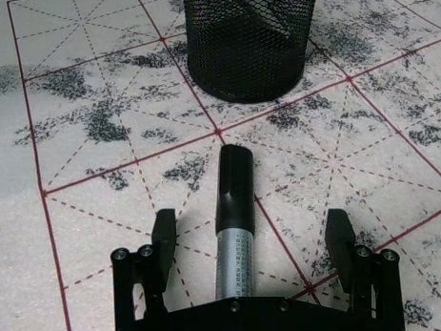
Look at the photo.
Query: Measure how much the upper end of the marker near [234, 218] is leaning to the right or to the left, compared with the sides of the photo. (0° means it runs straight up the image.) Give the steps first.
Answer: Ends: upper [236, 145]; lower [232, 299]
Result: 2° right
